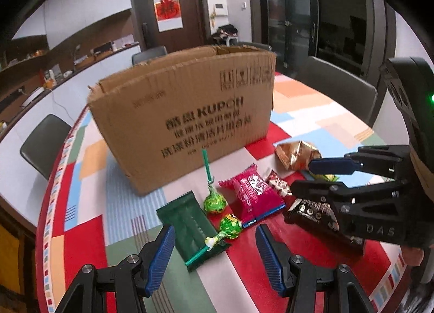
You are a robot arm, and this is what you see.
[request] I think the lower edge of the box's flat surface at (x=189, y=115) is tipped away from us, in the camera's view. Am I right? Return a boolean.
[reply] true
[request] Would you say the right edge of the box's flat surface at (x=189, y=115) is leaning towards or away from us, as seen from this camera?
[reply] away
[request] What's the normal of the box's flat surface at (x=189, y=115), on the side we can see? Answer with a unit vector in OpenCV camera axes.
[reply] (0.51, 0.58, -0.64)
